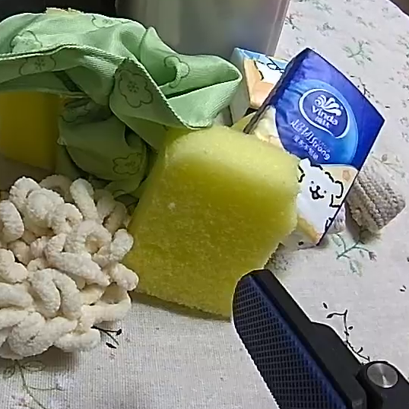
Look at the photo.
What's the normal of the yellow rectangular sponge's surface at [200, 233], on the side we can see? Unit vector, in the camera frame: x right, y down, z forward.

x=0.05, y=0.58, z=-0.81

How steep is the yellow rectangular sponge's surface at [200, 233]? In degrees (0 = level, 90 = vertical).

74 degrees

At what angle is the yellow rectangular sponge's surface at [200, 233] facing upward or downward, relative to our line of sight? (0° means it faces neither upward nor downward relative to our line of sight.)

39 degrees down

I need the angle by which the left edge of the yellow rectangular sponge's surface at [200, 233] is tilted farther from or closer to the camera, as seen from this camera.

3 degrees closer

